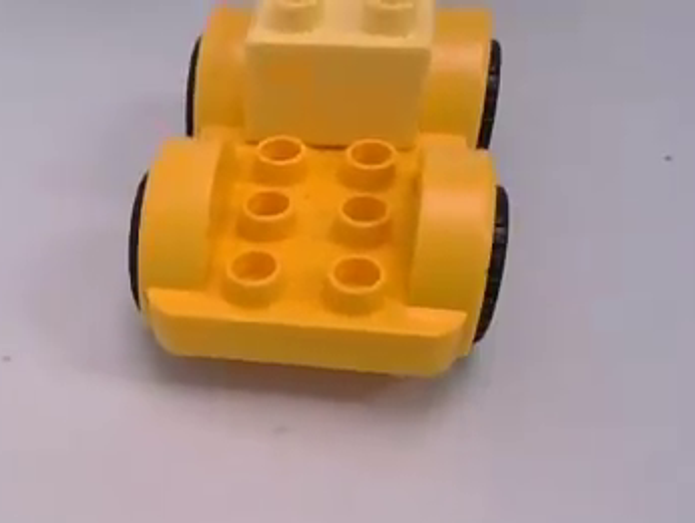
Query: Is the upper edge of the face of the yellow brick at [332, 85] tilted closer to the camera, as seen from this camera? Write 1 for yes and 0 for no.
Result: 1
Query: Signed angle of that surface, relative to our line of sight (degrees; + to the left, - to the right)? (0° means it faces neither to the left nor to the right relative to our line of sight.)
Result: 5
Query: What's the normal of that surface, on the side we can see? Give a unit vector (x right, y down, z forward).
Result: x=-0.07, y=0.52, z=-0.85
